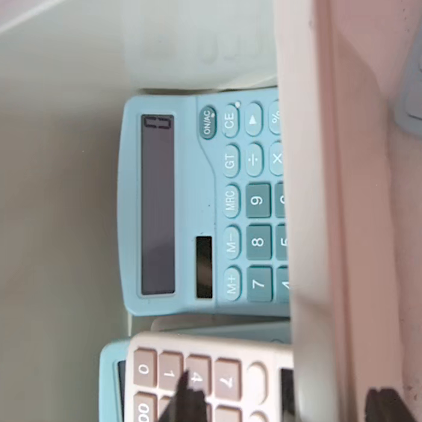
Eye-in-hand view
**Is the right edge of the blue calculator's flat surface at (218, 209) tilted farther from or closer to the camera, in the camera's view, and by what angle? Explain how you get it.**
Normal (right, down, forward): [-0.43, 0.02, -0.90]
Result: 24 degrees closer to the camera.

